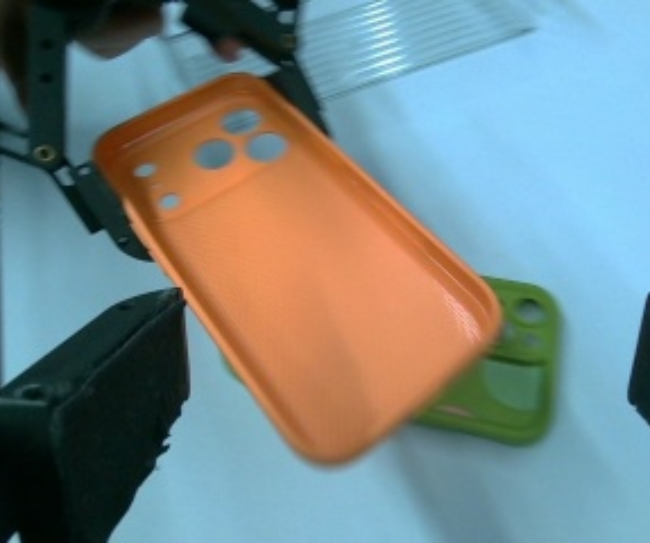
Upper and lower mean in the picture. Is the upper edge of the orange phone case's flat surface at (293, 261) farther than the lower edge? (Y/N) Y
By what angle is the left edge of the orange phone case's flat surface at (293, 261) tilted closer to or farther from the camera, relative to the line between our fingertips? Farther by 2 degrees
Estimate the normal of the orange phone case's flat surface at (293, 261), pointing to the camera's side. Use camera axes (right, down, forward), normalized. [-0.09, -0.52, -0.85]
